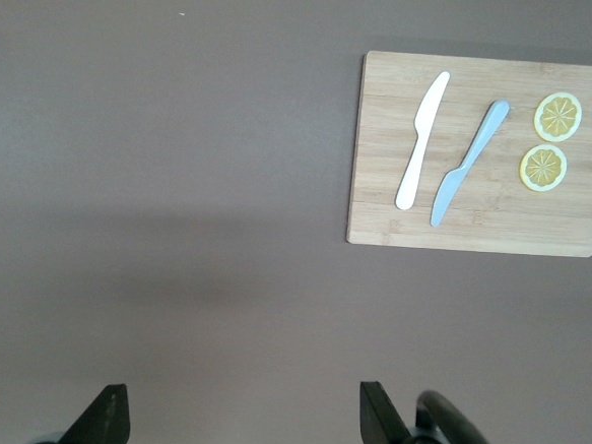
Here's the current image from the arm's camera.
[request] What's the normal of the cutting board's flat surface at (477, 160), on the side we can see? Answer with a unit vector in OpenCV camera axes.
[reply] x=0.08, y=0.13, z=-0.99
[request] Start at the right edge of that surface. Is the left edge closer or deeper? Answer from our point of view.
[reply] closer
